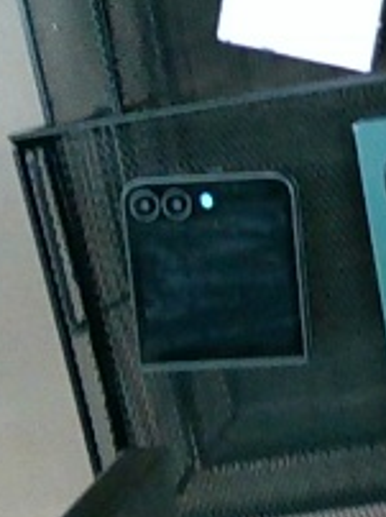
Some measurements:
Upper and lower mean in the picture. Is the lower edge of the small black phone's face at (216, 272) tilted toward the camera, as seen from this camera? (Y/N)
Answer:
N
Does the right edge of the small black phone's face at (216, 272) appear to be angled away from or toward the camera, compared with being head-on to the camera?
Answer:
Toward the camera.
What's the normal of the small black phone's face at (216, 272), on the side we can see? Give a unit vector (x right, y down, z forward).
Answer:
(-0.31, 0.28, -0.91)
